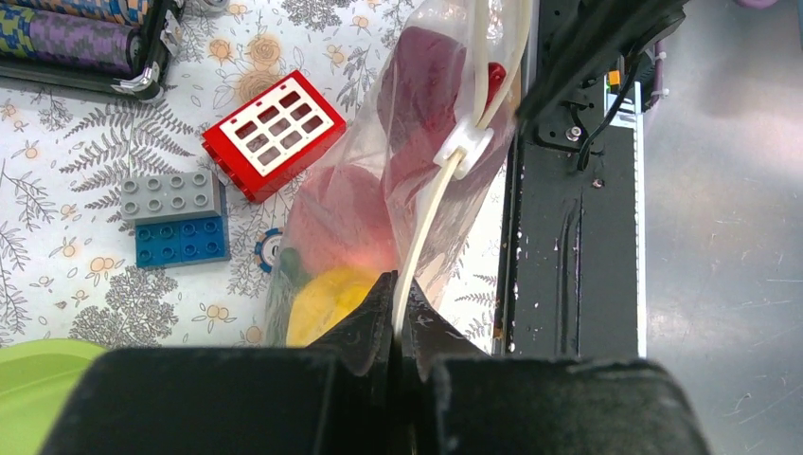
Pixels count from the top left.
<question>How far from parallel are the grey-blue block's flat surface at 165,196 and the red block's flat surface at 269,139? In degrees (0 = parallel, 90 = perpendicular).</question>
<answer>1 degree.</answer>
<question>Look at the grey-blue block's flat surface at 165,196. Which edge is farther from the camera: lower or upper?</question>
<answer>Upper.</answer>
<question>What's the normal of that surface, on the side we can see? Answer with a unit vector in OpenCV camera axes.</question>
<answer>[0.14, -0.19, -0.97]</answer>
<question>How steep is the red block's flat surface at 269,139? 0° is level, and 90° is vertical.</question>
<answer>2 degrees.</answer>
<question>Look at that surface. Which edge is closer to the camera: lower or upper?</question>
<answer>Lower.</answer>
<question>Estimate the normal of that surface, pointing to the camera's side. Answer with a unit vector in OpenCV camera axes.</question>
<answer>[0.16, -0.20, -0.97]</answer>
